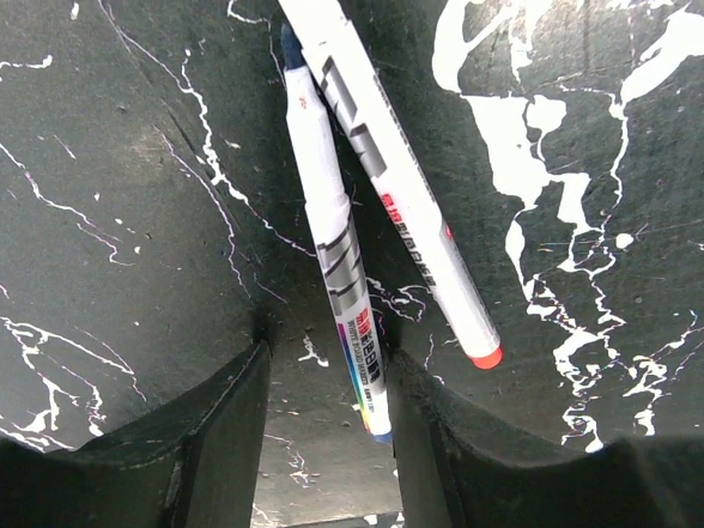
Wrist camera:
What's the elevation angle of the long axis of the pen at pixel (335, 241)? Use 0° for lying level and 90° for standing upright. 5°
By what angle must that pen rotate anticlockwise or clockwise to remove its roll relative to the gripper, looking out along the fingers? turn it 12° clockwise
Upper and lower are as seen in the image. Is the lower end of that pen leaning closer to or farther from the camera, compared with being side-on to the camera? farther
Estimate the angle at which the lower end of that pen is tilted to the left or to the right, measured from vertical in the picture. 14° right
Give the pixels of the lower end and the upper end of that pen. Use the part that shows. (384, 441) and (282, 25)
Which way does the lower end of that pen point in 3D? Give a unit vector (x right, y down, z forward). x=0.18, y=0.80, z=0.58
